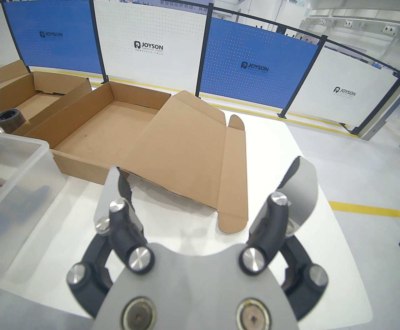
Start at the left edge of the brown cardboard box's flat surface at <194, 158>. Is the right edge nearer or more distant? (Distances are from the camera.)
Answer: More distant.
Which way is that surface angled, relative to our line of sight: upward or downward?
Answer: Up.
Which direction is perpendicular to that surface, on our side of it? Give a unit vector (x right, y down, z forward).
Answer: [0.43, -0.56, -0.71]
